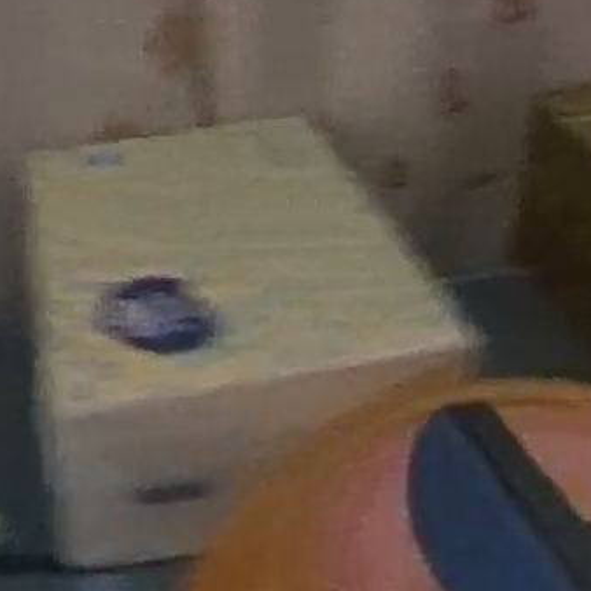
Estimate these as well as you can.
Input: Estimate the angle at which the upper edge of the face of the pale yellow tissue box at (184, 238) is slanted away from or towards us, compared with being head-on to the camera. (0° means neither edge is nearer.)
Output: away by 59°
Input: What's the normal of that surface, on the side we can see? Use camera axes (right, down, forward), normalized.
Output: x=0.01, y=-0.83, z=-0.56
